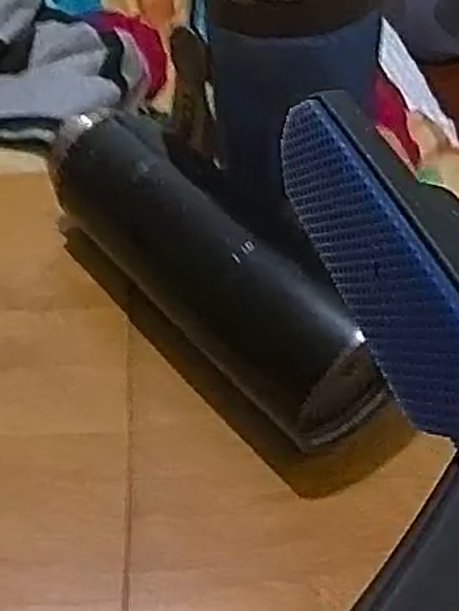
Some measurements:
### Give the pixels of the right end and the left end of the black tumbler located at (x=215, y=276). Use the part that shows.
(x=371, y=415) and (x=59, y=129)

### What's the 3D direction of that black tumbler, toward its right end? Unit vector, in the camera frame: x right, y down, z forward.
(0.58, 0.56, -0.59)

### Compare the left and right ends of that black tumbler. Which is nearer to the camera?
The right end

